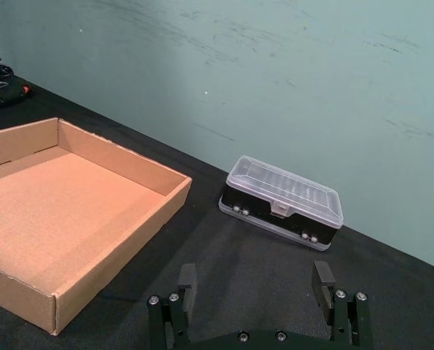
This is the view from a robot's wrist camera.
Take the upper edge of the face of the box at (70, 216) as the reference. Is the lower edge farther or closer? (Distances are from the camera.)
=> closer
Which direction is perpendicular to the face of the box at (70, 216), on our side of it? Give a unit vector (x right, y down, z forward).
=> x=0.29, y=-0.83, z=-0.47
